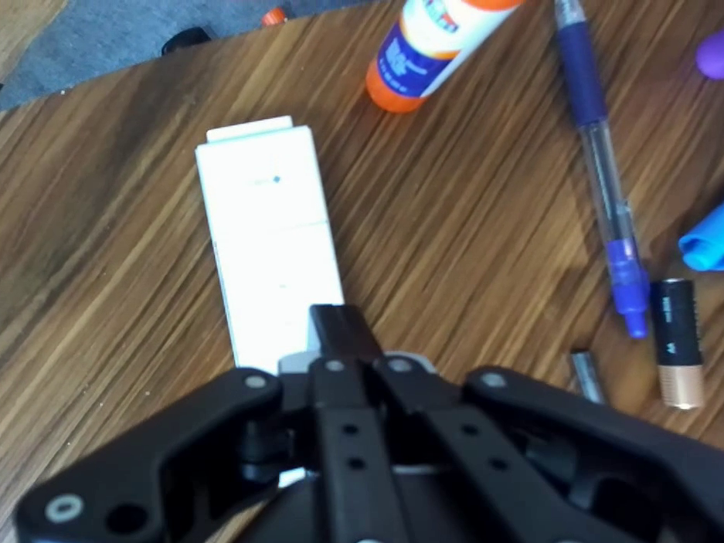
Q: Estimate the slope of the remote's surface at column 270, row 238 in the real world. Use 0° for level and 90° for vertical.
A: 2 degrees
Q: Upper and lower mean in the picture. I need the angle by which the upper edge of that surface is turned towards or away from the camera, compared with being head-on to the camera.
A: 8 degrees away
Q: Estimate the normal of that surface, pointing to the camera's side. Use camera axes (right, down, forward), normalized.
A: (0.23, -0.08, -0.97)
